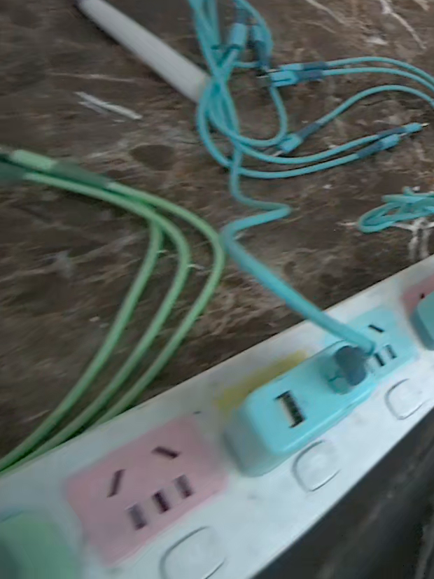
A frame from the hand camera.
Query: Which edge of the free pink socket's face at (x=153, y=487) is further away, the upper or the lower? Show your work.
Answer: Normal (right, down, forward): x=0.08, y=-0.43, z=-0.90
Result: upper
